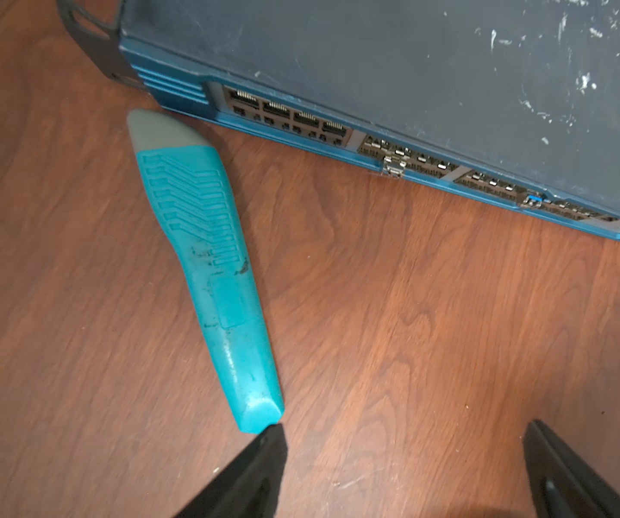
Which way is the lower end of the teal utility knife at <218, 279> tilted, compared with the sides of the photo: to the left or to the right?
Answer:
To the right.
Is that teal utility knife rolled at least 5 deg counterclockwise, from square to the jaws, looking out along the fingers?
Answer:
Yes.
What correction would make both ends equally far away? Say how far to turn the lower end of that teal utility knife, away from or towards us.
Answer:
Turn it 1 deg towards us.
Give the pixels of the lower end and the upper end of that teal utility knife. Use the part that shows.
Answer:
<265, 429> and <164, 109>
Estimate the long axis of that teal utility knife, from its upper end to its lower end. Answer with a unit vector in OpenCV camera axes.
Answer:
[0.26, 0.96, 0.02]
